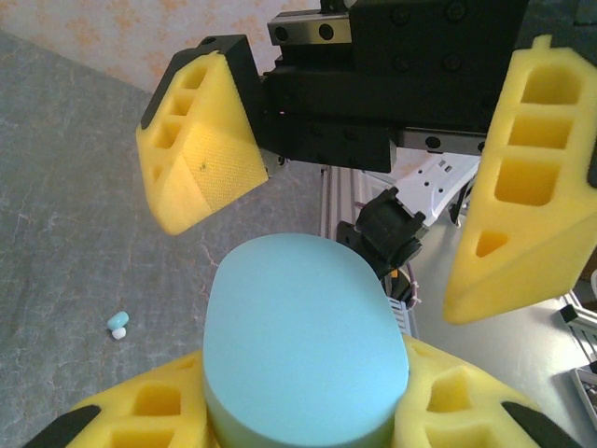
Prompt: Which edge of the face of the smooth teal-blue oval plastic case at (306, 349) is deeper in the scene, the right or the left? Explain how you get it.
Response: Normal (right, down, forward): [0.10, -0.80, -0.59]
Result: the right edge

